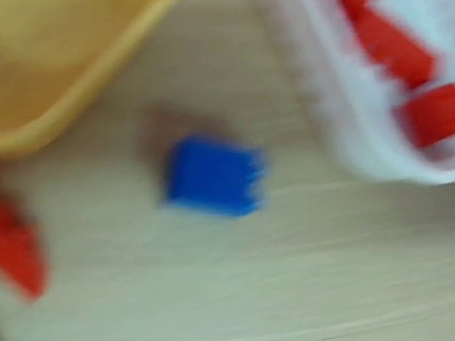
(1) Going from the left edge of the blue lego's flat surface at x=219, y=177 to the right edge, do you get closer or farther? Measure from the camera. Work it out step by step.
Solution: Normal (right, down, forward): [0.27, -0.17, -0.95]
Result: farther
